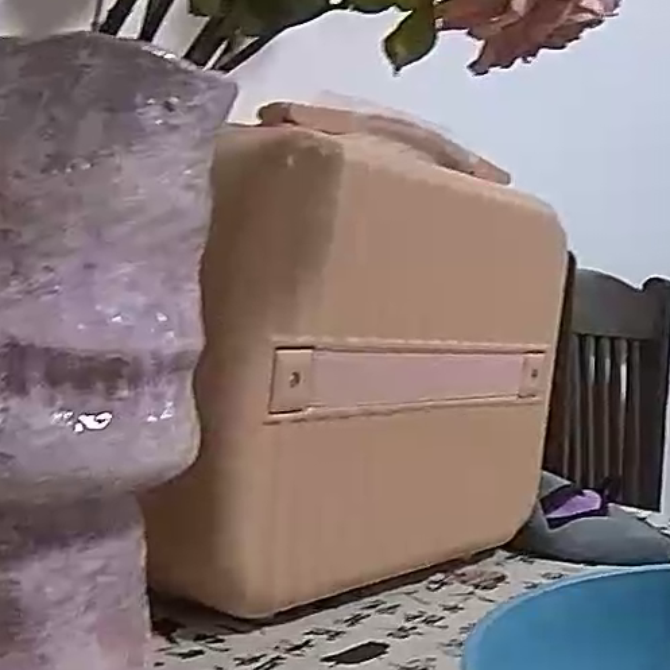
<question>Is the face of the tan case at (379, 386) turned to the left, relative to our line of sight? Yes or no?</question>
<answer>No</answer>
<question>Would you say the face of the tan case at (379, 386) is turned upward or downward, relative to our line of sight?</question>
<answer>Down</answer>
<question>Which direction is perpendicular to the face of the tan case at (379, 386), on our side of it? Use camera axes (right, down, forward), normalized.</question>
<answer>[0.76, 0.11, -0.64]</answer>
